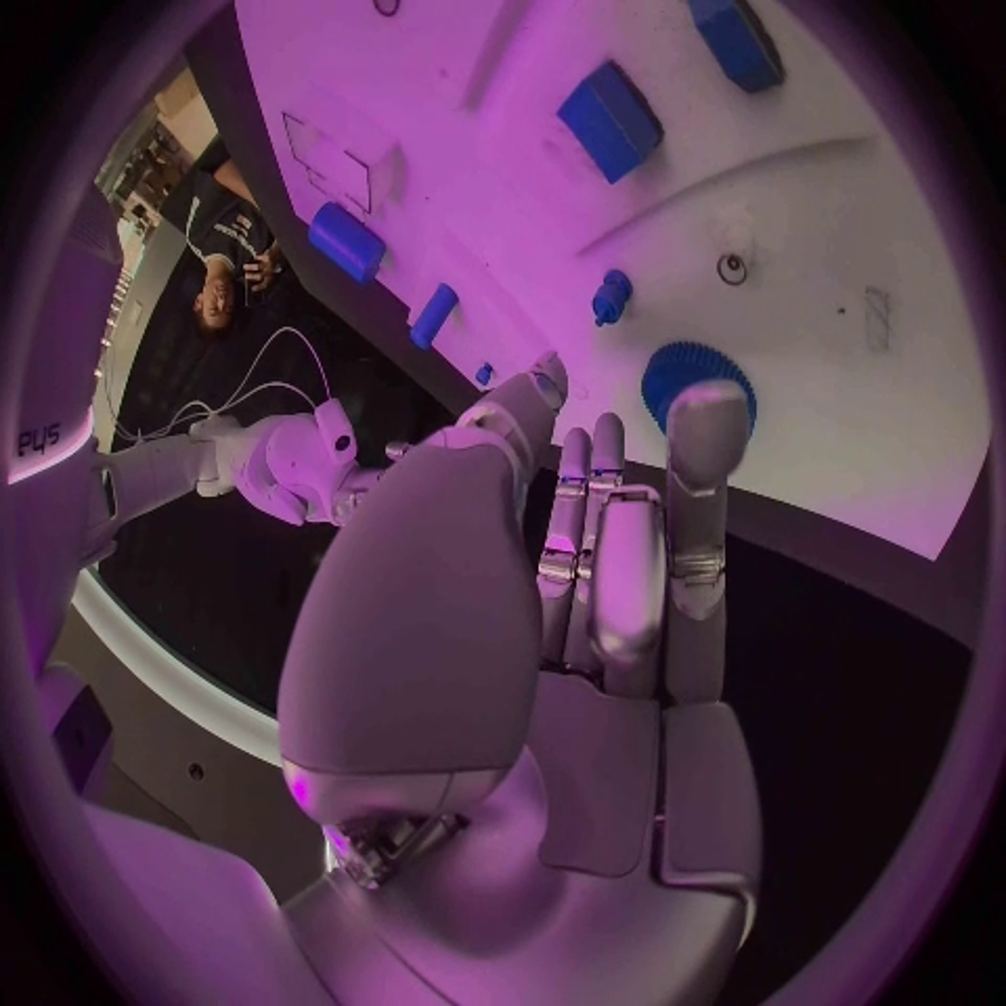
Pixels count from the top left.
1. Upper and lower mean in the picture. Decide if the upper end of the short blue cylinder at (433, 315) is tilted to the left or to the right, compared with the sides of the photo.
Right
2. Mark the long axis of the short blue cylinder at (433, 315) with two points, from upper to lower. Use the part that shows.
(451, 288) and (416, 343)
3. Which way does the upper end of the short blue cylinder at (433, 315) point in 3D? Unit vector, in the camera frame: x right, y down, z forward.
[0.55, -0.84, 0.01]
